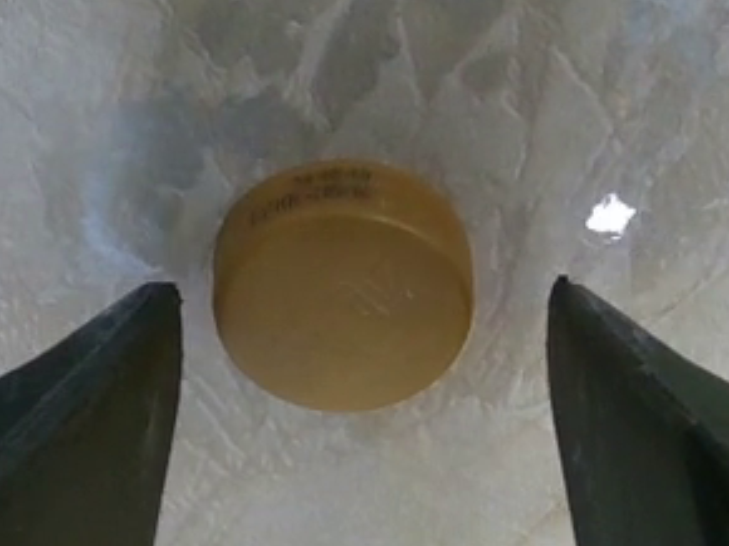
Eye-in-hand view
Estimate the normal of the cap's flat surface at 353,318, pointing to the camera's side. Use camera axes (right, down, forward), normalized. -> [0.03, 0.55, -0.84]
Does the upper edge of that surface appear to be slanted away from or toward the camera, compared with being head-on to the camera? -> Toward the camera
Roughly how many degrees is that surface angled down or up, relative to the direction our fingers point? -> 22° up
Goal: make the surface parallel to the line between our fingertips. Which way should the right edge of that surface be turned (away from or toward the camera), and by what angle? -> Turn it 2° toward the camera
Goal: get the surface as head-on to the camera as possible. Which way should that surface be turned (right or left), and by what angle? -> Turn it 1° left
